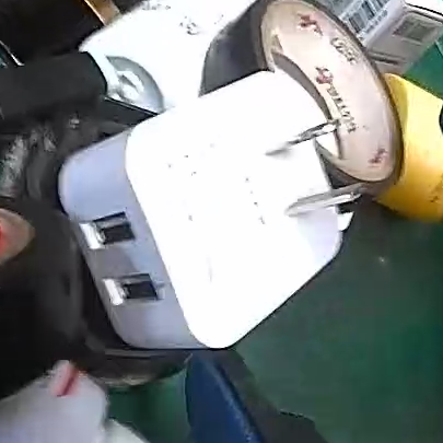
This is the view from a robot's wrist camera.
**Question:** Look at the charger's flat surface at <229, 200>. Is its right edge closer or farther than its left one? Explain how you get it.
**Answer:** Normal (right, down, forward): [0.67, -0.17, -0.72]
Result: farther

